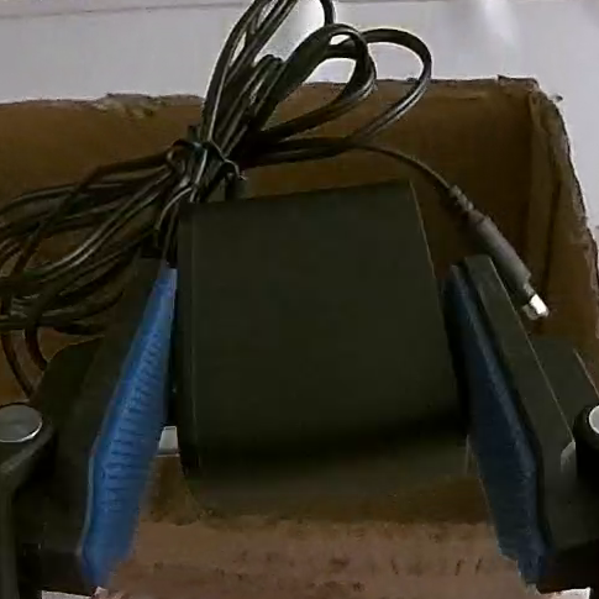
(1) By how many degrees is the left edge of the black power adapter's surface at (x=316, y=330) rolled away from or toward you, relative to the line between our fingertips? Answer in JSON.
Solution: {"direction": "away", "degrees": 2}
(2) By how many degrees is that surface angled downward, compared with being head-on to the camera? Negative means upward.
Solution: -28
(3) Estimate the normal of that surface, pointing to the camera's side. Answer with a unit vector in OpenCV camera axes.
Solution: x=-0.05, y=-0.51, z=-0.86
